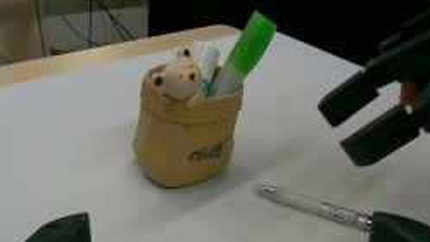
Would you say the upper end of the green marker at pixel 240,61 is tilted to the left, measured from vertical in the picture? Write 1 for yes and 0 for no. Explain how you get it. Ends: upper 268,19; lower 214,100
Result: 0
